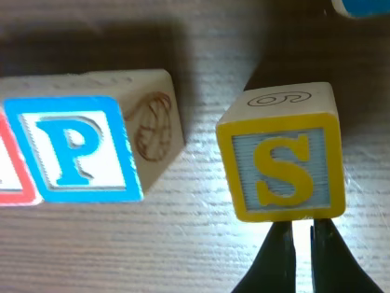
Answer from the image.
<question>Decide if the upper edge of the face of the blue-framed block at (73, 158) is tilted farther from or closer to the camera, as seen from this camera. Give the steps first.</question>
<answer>Normal (right, down, forward): (-0.32, 0.41, -0.85)
Result: Closer to the camera</answer>
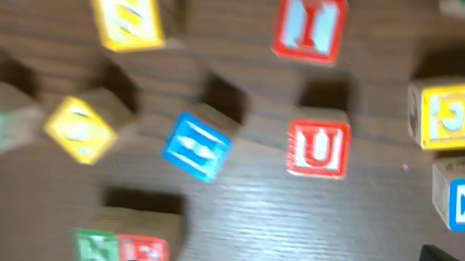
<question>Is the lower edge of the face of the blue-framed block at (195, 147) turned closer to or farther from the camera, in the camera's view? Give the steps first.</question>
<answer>Normal (right, down, forward): (-0.24, 0.25, -0.94)
Result: Farther from the camera</answer>
